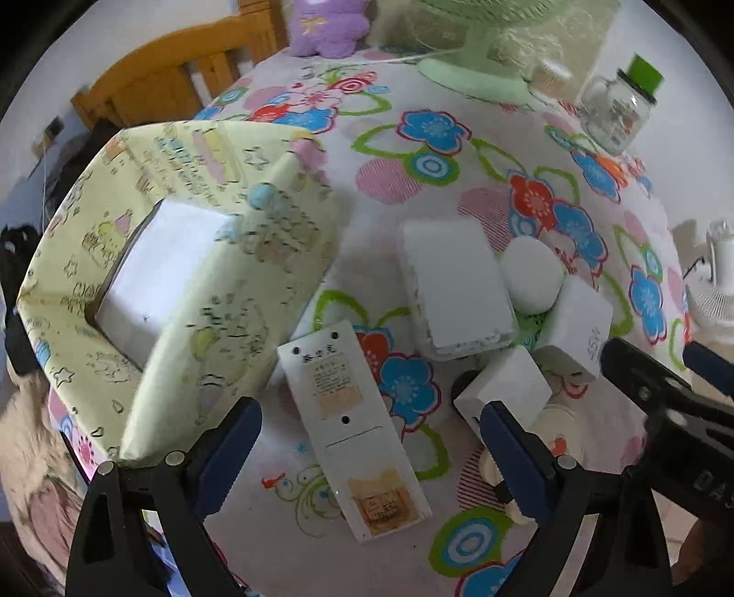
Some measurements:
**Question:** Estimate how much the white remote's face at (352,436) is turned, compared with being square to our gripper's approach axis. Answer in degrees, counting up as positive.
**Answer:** 33

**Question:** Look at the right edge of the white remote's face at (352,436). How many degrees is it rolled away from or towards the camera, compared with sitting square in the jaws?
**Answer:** towards the camera by 1 deg

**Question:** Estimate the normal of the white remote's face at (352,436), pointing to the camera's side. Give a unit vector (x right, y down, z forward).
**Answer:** [0.00, -0.37, -0.93]

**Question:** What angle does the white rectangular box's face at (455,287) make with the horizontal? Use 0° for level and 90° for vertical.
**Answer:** 0 deg

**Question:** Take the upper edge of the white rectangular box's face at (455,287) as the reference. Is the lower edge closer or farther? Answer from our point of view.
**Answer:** closer

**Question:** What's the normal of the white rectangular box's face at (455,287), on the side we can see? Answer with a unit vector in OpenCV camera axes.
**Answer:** [-0.01, -0.36, -0.93]

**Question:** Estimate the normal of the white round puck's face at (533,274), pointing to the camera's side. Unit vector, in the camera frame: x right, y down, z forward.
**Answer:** [-0.04, -0.31, -0.95]

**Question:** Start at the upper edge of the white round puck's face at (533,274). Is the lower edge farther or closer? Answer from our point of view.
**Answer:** closer

